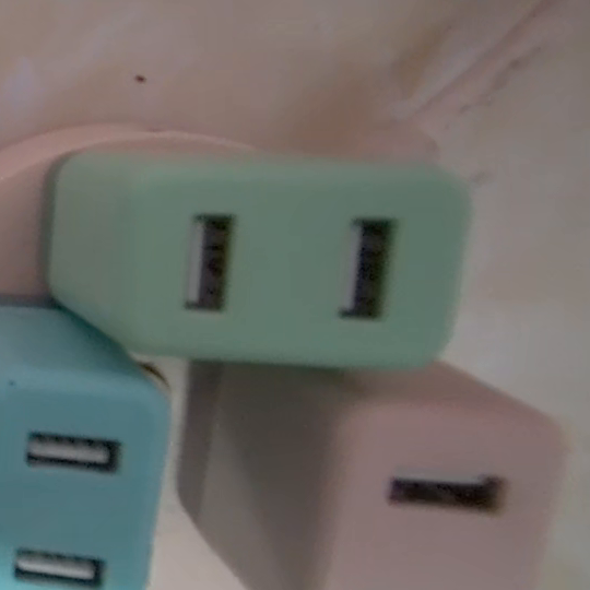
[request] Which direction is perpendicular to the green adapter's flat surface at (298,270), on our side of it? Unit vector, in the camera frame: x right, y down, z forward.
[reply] x=0.42, y=0.19, z=-0.89
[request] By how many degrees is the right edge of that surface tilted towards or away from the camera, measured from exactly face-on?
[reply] away from the camera by 26 degrees
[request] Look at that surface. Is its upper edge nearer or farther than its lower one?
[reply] nearer
